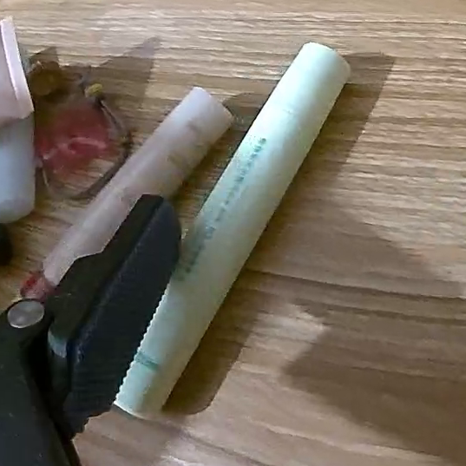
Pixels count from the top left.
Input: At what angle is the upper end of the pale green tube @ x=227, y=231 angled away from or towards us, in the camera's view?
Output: 7 degrees away
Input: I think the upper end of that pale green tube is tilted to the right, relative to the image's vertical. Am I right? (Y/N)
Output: Y
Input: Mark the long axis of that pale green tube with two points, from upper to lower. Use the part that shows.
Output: x=329, y=48 and x=131, y=414
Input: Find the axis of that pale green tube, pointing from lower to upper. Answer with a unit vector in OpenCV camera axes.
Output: (0.47, -0.87, 0.11)
